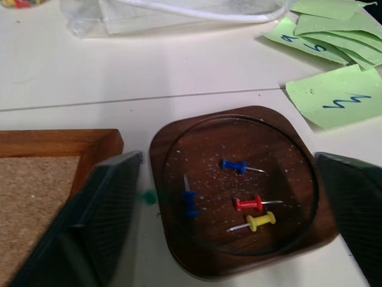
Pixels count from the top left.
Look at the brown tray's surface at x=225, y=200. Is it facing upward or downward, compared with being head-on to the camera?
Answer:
upward
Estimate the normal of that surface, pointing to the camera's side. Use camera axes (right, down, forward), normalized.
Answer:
[0.03, -0.54, -0.84]
